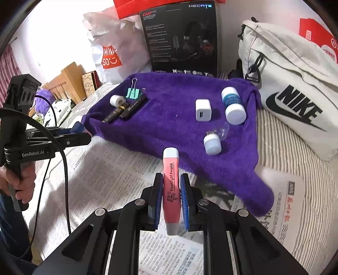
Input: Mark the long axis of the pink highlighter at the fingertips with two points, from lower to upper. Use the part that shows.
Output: (172,235) and (170,147)
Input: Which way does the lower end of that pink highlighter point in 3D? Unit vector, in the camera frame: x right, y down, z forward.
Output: x=0.01, y=0.86, z=-0.51
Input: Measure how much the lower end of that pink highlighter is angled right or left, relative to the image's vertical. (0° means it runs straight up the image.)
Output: Right by 1°.
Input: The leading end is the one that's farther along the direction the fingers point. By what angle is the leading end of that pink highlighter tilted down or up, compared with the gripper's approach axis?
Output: Up by 48°.
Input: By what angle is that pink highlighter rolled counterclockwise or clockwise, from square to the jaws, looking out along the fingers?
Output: Counterclockwise by 2°.
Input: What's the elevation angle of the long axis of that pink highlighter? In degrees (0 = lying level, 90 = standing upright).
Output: 9°.
